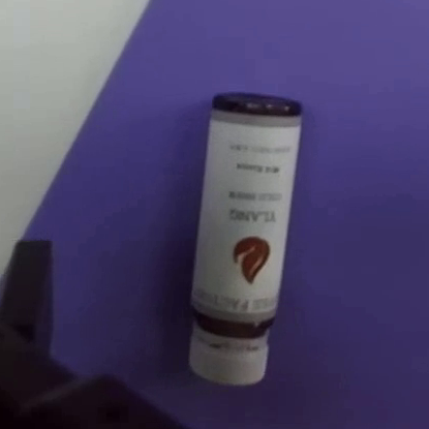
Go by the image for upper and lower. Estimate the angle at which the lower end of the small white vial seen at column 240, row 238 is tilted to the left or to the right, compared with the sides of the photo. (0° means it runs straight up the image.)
left by 6°

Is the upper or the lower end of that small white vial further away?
lower

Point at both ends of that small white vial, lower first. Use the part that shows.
column 223, row 385 and column 256, row 93

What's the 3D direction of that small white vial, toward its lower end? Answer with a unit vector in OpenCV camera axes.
(-0.10, 0.96, 0.25)

